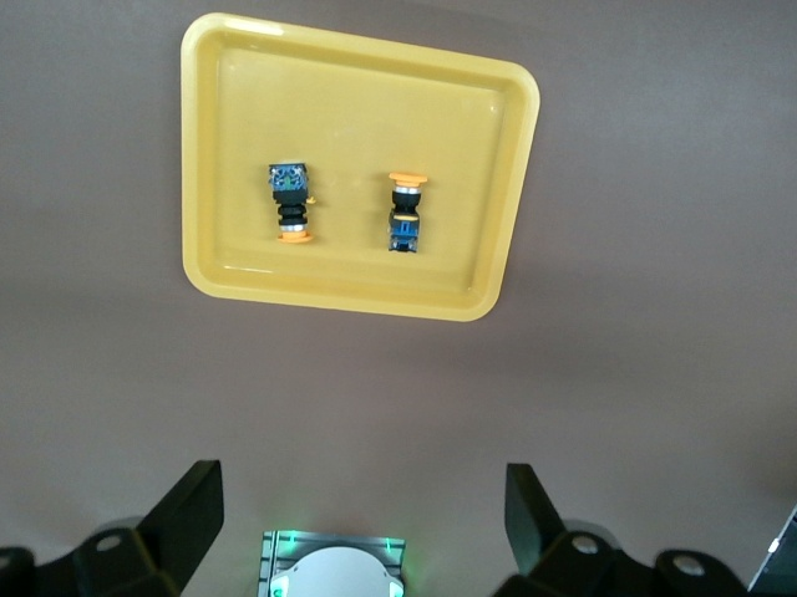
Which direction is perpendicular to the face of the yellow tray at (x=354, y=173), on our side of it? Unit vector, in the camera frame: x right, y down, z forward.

[0.08, 0.34, -0.94]

